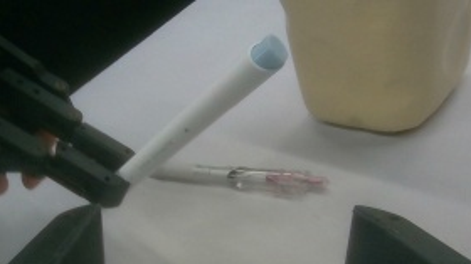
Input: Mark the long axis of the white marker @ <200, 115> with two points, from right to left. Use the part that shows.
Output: <283, 45> and <123, 180>
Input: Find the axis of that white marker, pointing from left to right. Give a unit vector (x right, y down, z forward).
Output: [0.66, -0.45, -0.60]
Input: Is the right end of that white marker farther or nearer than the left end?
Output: nearer
